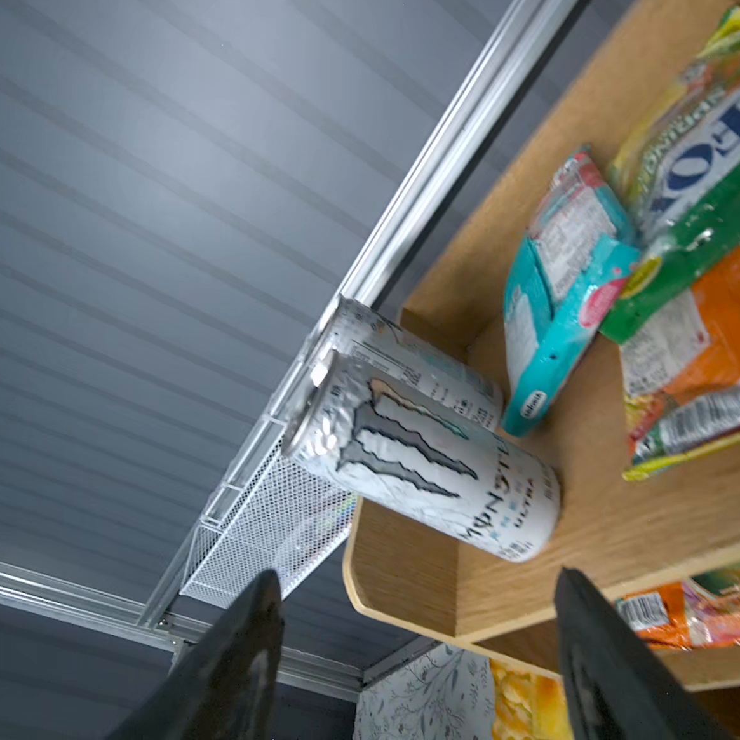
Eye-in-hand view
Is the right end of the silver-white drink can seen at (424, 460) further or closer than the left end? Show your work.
Ends: right (554, 525); left (301, 399)
Axis, left to right (right, down, forward): (0.86, 0.45, 0.22)
Result: Further

